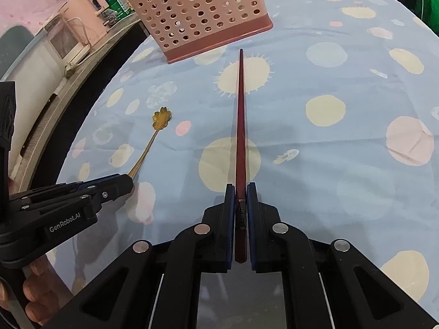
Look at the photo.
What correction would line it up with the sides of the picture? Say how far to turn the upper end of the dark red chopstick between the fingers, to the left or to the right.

0°

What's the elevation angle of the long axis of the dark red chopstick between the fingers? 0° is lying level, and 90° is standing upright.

6°

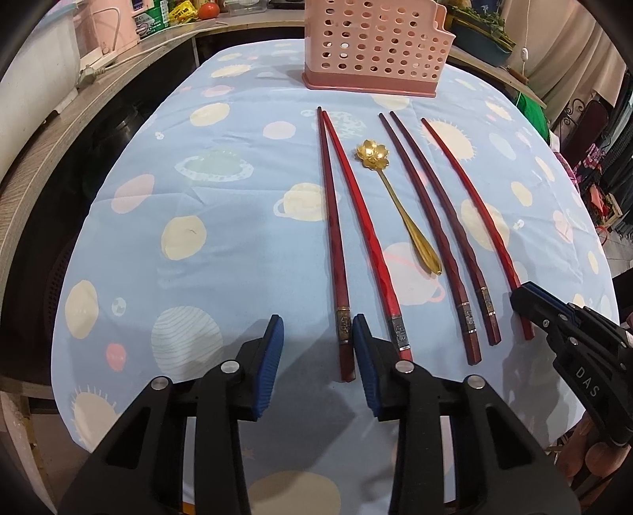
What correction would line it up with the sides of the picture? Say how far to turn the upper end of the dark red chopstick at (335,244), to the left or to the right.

Turn it right by 6°

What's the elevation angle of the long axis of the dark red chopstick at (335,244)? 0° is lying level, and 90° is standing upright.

0°

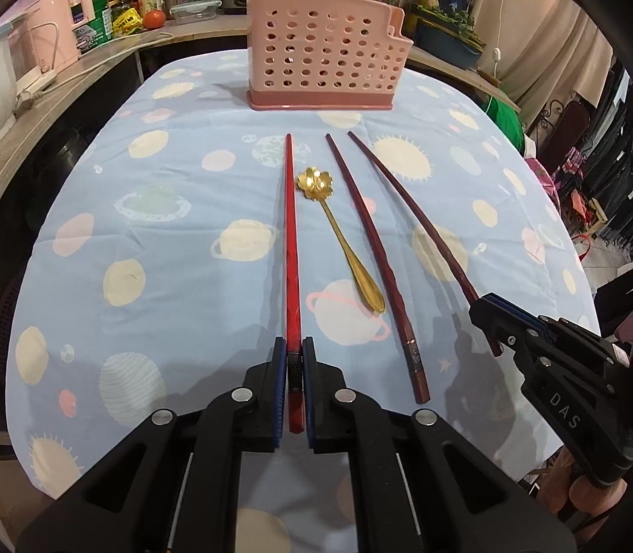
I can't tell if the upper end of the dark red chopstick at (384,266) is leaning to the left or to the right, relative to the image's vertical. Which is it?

Left

